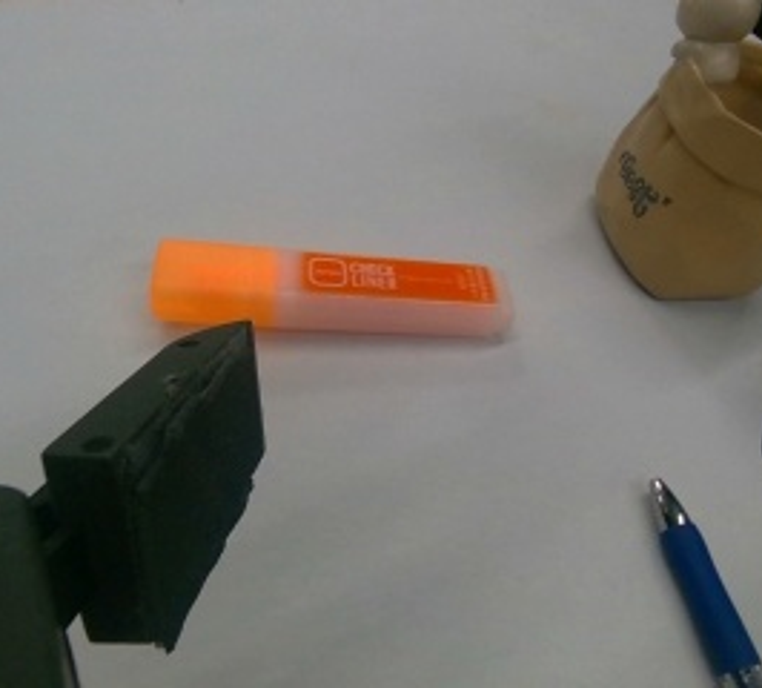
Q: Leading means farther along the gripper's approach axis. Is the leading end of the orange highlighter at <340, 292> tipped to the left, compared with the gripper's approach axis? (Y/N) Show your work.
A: Ends: right <512, 303>; left <150, 281>
Axis, left to right (right, down, forward): (0.98, 0.04, 0.17)
Fingers: (0.10, -0.30, 0.95)
Result: N
